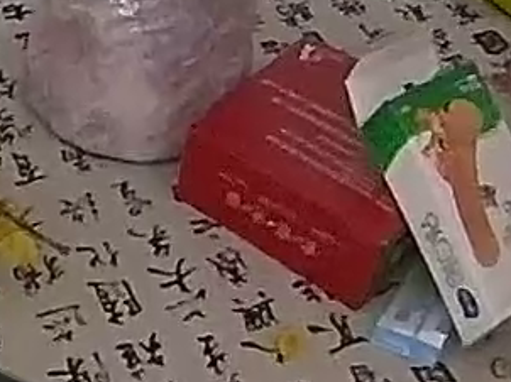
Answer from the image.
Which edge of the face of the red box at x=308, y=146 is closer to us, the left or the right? left
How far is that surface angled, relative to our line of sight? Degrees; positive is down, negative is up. -53
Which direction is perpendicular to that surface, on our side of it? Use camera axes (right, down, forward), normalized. (0.17, -0.76, -0.62)
